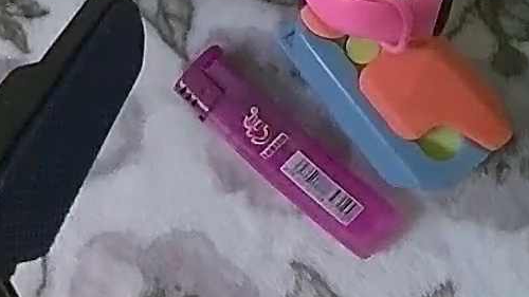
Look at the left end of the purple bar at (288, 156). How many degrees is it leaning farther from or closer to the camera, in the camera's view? Farther by 3°
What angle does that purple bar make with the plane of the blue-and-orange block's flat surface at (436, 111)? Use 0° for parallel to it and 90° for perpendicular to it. 2°
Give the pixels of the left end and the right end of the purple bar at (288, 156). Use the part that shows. (192, 61) and (389, 243)
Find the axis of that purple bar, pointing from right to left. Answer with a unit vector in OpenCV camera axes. x=-0.71, y=-0.70, z=0.08
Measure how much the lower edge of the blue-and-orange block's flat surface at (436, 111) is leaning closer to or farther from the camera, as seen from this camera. Farther by 1°
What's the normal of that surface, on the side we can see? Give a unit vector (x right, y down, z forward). x=-0.14, y=0.07, z=-0.99
